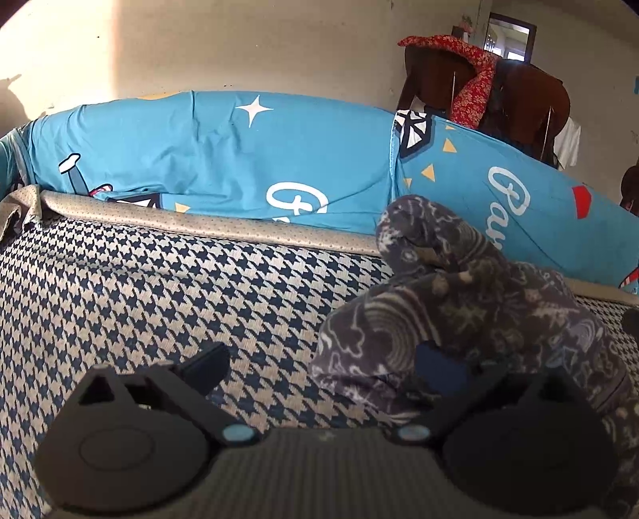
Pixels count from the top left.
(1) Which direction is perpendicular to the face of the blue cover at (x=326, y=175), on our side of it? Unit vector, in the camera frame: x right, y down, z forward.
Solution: (-0.03, 0.30, -0.95)
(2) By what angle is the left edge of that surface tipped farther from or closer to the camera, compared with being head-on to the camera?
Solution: 1° farther
